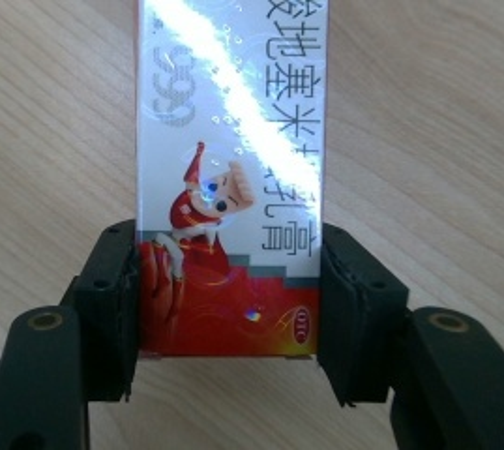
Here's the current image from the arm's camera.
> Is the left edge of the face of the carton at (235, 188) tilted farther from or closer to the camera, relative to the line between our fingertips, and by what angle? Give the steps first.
Normal (right, down, forward): [0.14, 0.06, -0.99]
Line between the fingertips: [0.99, 0.01, 0.17]
Result: 2° farther.
